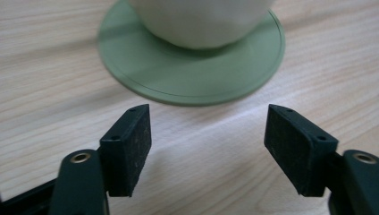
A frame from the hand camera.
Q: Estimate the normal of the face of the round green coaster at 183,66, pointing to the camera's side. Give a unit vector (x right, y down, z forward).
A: x=0.02, y=-0.50, z=-0.87
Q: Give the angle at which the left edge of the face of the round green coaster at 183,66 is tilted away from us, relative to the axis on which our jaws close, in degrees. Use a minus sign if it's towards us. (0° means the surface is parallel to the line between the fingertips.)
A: -1
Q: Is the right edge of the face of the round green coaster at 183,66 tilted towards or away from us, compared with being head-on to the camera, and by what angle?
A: 0°
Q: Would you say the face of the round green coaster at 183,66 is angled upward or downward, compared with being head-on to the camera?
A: Upward
